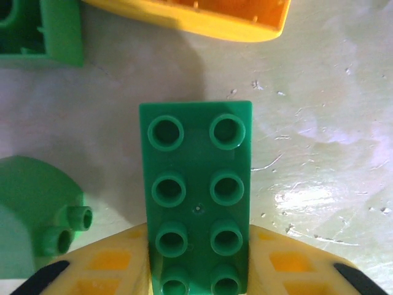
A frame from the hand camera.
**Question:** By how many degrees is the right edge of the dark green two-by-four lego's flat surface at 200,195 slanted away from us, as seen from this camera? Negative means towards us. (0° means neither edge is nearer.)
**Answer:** 1

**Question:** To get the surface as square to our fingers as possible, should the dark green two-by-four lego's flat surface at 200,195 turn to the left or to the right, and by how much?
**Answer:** turn it to the left by 1°

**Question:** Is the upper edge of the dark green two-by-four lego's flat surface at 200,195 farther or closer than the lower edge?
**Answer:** closer

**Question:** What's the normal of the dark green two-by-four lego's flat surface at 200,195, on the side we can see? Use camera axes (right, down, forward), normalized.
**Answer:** [0.00, 0.21, -0.98]

